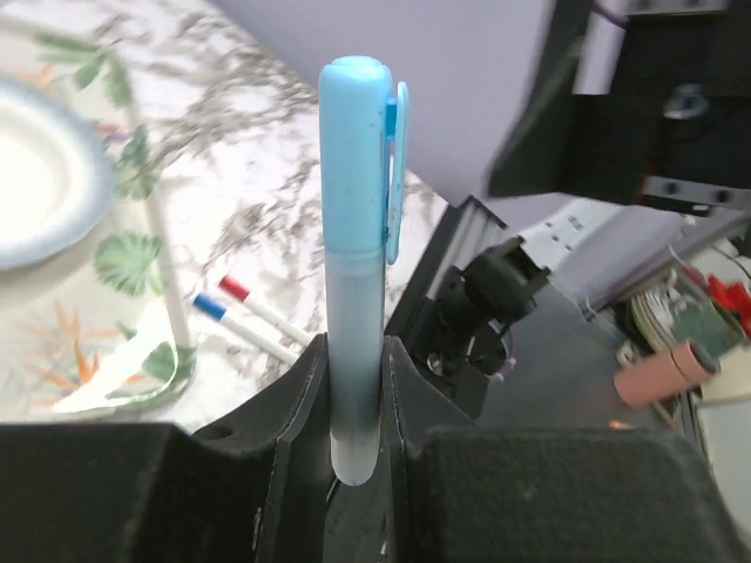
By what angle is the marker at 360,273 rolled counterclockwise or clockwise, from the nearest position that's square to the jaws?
3° clockwise
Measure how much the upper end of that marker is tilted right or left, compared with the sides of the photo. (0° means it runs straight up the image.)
2° right
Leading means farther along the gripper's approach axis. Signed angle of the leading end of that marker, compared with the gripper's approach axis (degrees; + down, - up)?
-68
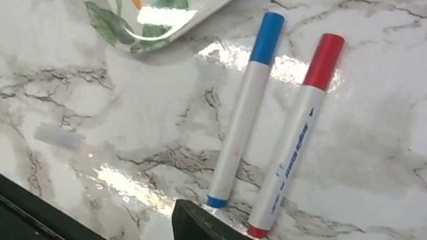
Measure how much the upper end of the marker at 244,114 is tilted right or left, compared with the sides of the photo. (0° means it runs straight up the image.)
18° right
